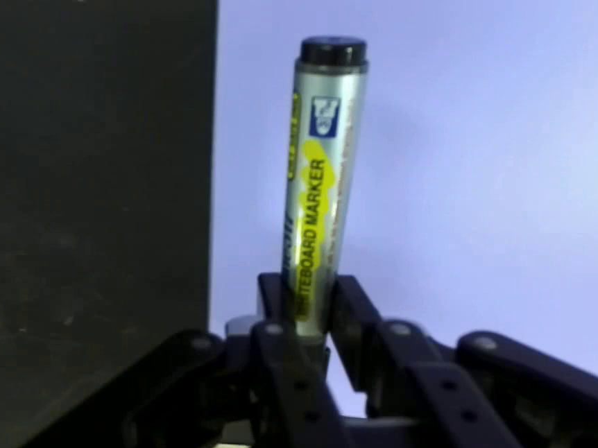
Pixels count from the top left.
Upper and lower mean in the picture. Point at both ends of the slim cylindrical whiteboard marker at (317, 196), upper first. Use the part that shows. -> (335, 38) and (301, 343)
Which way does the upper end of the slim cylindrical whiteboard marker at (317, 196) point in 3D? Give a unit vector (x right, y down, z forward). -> [0.08, -0.89, -0.45]
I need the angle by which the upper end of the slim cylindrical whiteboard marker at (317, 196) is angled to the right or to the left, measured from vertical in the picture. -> Right by 6°.
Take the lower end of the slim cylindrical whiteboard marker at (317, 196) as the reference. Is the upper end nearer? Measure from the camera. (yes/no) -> Yes.
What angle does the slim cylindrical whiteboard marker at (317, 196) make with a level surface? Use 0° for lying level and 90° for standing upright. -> 4°.
